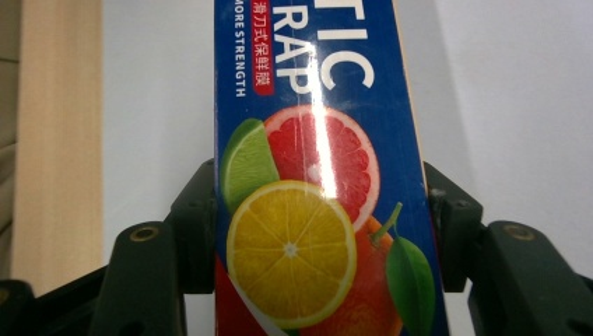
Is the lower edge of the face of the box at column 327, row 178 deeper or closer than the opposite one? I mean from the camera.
Closer.
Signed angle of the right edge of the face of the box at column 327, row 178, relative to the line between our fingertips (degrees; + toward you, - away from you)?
0
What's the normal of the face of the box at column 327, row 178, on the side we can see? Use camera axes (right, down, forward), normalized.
x=0.01, y=-0.25, z=-0.97
